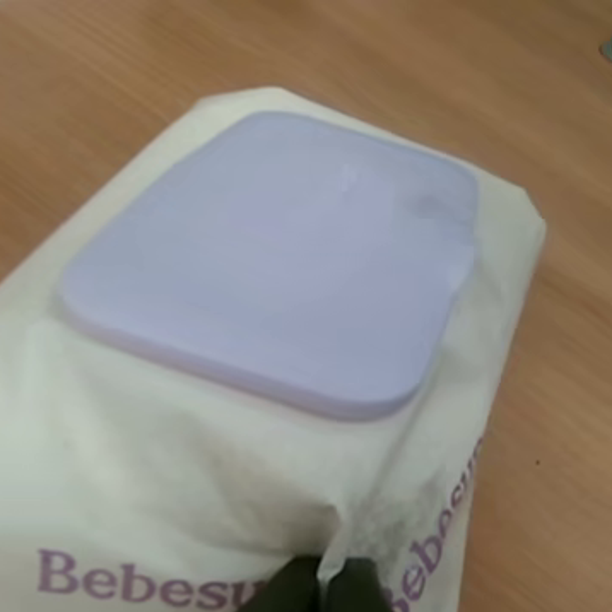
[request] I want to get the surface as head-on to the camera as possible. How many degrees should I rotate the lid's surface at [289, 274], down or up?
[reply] Turn it 48 degrees down
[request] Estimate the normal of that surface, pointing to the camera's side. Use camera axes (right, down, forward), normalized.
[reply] [0.19, -0.70, -0.69]
